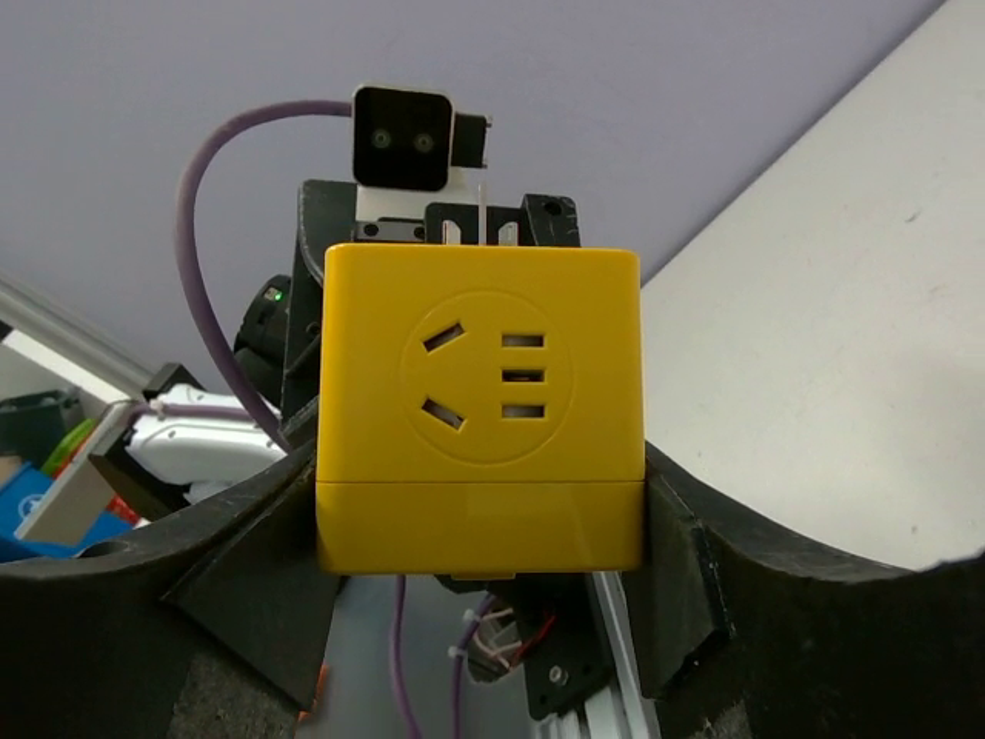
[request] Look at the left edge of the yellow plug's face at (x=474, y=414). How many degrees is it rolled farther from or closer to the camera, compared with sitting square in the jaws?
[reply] closer by 4°
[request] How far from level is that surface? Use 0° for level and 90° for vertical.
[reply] 71°
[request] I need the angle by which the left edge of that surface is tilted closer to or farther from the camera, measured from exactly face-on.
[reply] closer by 1°
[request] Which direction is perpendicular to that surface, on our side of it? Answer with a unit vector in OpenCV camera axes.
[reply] x=0.05, y=-0.03, z=-1.00
